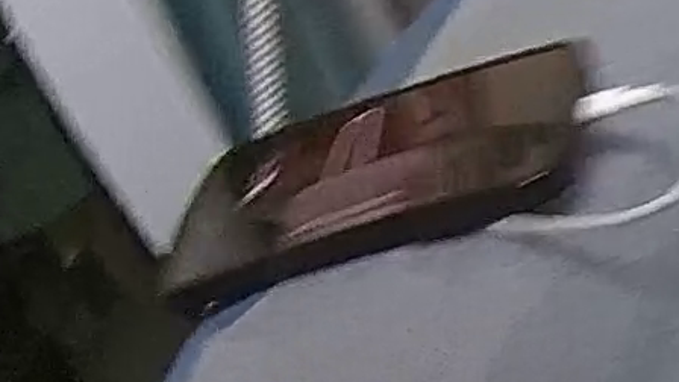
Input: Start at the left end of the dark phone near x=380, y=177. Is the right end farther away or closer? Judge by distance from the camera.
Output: closer
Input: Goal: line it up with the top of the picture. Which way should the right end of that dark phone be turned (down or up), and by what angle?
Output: turn it down by 20 deg
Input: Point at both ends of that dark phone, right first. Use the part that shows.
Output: x=615, y=102 and x=154, y=267
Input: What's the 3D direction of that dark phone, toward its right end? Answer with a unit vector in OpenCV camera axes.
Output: x=0.88, y=-0.27, z=-0.39
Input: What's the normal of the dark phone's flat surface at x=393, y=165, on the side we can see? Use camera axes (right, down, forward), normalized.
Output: x=-0.46, y=-0.75, z=-0.48
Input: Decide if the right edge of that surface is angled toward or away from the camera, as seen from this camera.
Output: toward the camera
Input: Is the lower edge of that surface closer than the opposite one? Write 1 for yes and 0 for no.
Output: 1
